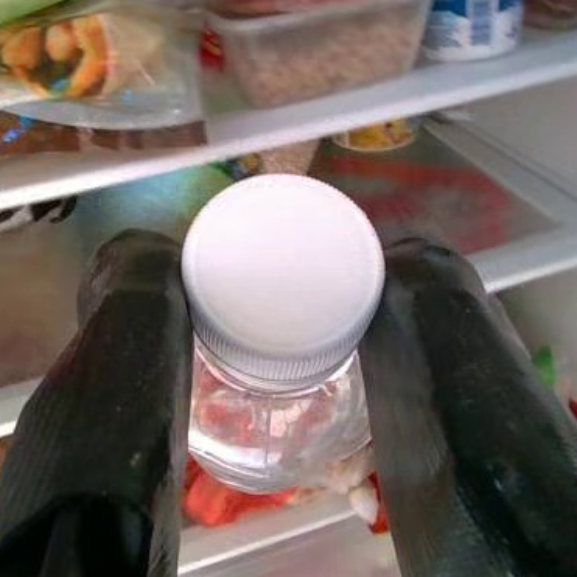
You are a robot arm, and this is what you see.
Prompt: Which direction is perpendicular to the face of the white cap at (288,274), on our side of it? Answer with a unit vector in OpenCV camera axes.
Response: (0.09, -0.30, -0.95)

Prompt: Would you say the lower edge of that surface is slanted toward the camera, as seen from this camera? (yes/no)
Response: yes

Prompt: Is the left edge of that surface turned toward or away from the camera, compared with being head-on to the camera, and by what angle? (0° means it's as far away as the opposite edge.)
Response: 5° toward

